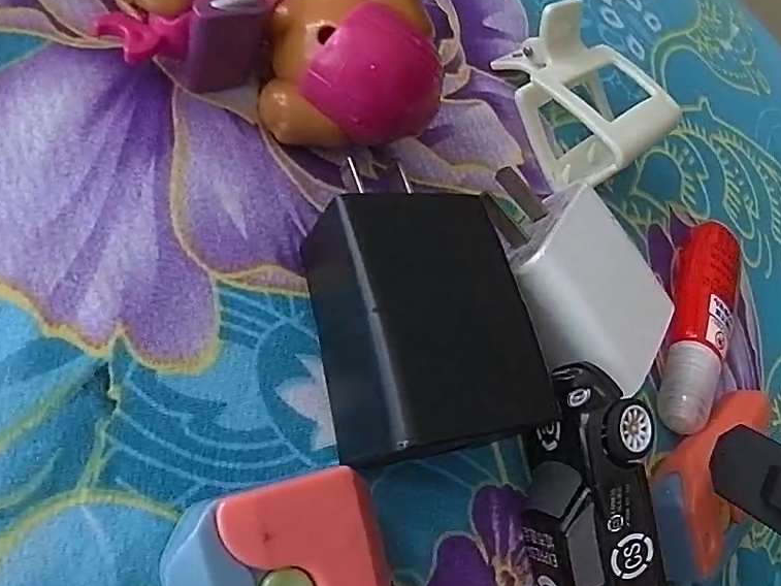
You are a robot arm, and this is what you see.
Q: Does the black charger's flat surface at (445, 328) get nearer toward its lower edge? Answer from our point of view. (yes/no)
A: yes
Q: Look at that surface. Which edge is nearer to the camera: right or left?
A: the left edge
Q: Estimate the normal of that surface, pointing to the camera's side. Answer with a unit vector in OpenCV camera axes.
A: x=0.41, y=-0.42, z=-0.81
